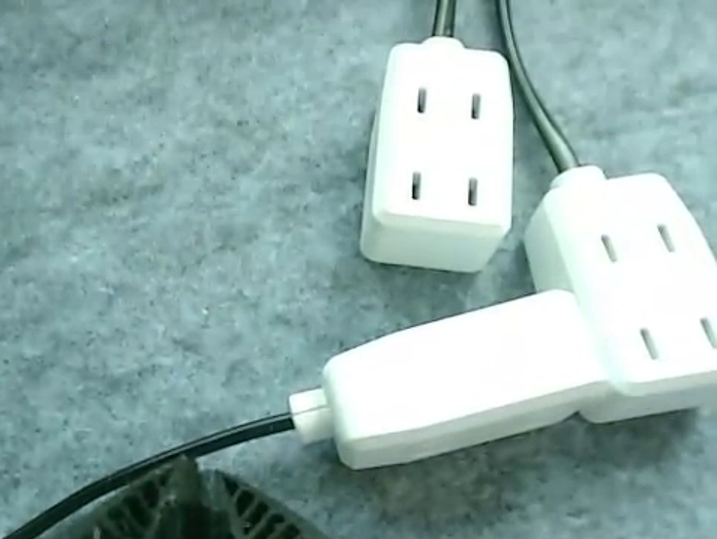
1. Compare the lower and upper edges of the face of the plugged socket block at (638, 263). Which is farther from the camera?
Upper
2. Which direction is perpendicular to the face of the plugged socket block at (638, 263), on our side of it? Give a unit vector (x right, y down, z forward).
x=0.05, y=-0.56, z=-0.83
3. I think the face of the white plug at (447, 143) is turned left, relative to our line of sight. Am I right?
Nope
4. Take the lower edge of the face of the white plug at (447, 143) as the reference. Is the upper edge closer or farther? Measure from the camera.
Farther
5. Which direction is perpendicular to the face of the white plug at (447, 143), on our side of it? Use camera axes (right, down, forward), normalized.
x=0.13, y=-0.43, z=-0.89
